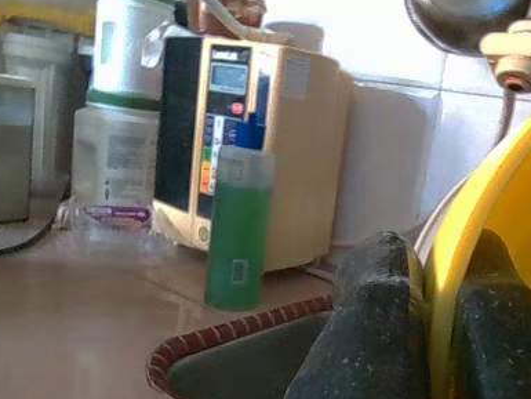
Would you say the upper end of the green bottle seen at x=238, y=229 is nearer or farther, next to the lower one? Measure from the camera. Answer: Nearer.
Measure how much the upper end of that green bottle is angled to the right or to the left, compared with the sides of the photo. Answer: Right by 6°.
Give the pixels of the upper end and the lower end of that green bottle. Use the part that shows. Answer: x=247, y=148 and x=230, y=309
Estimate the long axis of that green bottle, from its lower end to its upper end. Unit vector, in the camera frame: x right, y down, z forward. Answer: x=0.11, y=-0.98, z=-0.14
